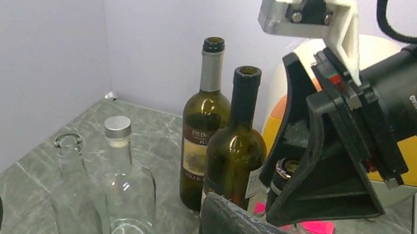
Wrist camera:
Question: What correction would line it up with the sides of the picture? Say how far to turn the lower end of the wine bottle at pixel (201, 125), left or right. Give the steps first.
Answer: Ends: lower (184, 208); upper (219, 37)
Result: turn it right by 11 degrees

